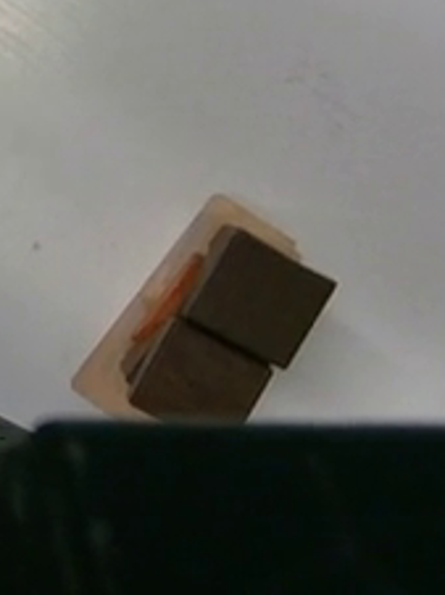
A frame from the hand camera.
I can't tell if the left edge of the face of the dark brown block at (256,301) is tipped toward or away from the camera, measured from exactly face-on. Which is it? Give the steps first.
Normal (right, down, forward): x=0.15, y=0.07, z=-0.99
Result: toward

